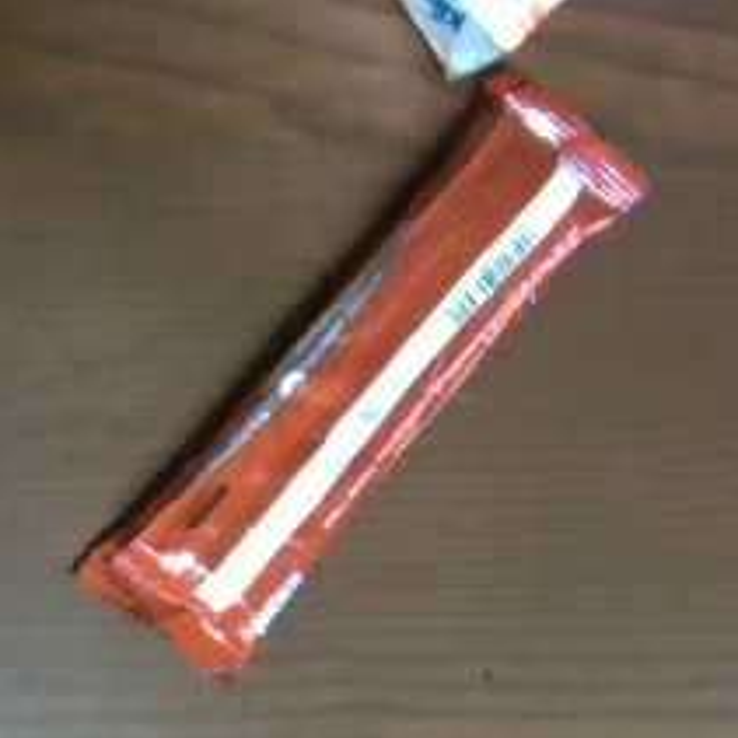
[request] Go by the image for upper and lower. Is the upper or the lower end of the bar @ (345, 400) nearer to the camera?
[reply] lower
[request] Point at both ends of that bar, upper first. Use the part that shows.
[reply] (587, 121) and (142, 635)
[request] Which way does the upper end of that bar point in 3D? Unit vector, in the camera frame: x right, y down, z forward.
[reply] x=0.60, y=-0.72, z=0.36
